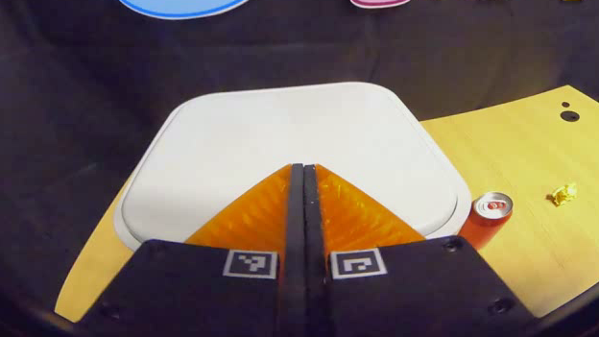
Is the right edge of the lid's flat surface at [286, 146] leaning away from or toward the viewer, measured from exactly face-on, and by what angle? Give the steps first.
Normal (right, down, forward): x=-0.05, y=-0.72, z=-0.69
Result: toward by 6°
